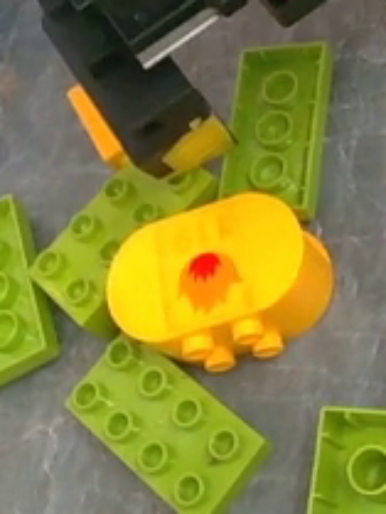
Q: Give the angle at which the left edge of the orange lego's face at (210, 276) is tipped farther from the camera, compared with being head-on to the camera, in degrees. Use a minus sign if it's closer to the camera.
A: 24
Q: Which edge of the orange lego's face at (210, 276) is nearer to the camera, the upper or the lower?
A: The lower edge.
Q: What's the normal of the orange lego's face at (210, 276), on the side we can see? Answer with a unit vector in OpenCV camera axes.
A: [-0.40, -0.30, -0.86]
